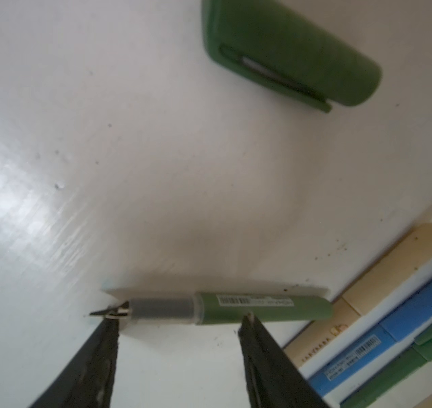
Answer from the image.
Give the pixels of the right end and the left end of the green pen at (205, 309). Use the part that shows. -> (332, 307) and (90, 310)
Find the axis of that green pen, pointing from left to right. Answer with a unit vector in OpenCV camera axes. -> x=0.86, y=0.14, z=0.49
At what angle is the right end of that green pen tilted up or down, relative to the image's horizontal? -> 1 degree up
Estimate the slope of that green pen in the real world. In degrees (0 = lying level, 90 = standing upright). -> 0 degrees
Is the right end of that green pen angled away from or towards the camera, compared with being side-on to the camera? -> Away
